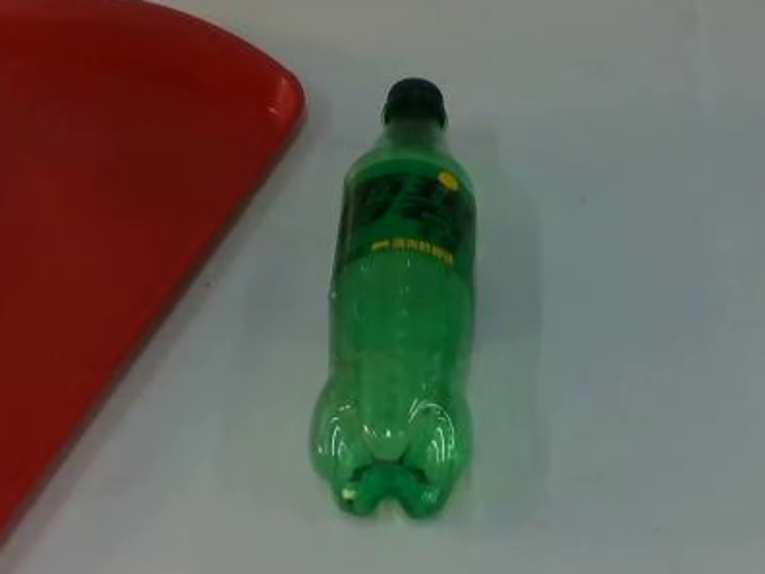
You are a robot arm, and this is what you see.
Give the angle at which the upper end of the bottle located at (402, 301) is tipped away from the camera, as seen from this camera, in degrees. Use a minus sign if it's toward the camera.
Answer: 40
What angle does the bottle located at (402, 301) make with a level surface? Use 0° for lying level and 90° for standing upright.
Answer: 6°
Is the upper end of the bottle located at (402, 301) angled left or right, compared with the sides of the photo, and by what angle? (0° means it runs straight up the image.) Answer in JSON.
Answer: {"direction": "right", "degrees": 4}
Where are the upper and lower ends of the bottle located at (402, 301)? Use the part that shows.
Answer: (418, 79) and (386, 514)
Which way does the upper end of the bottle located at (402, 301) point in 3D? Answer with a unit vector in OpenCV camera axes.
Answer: (0.07, -0.77, 0.63)
